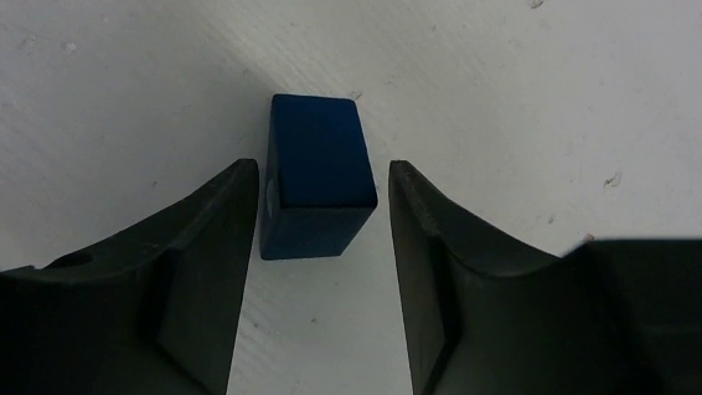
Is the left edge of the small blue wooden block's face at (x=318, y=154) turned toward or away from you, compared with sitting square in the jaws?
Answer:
Toward.
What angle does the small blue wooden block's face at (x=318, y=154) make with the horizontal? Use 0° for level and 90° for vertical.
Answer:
41°.
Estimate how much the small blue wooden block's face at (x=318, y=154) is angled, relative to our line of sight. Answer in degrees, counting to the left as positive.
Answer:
-15
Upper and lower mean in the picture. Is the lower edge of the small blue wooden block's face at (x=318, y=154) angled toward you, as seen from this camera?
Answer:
Yes.
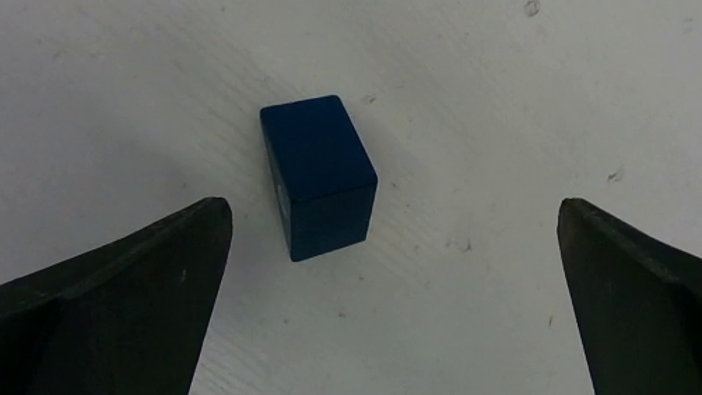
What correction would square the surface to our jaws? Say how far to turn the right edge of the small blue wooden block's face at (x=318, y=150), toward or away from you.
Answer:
Turn it 8° toward me.
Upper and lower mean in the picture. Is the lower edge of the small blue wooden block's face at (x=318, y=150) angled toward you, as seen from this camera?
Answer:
Yes.
